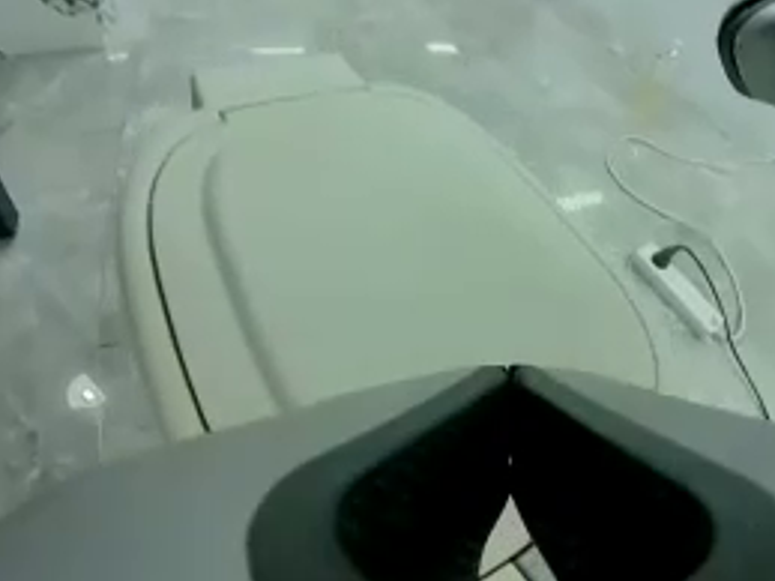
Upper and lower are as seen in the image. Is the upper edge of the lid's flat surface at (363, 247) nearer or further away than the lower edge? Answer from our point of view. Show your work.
Normal (right, down, forward): x=0.12, y=-0.50, z=-0.86
Result: further away
